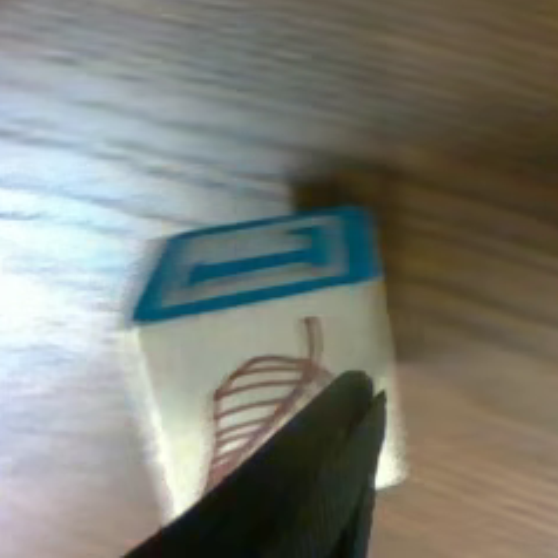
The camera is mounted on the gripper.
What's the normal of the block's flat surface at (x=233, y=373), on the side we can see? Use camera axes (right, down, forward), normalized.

x=-0.17, y=0.36, z=-0.92

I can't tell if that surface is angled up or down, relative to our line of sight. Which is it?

Down

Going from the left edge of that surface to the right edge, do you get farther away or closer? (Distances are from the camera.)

Closer

